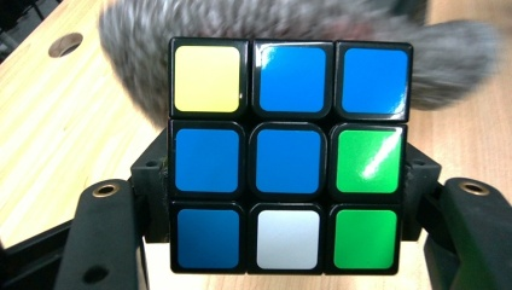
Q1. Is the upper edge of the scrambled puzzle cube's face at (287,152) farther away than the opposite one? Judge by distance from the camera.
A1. no

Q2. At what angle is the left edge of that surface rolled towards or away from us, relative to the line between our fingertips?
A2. 0 degrees

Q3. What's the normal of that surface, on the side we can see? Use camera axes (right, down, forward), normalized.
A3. [0.00, 0.11, -0.99]

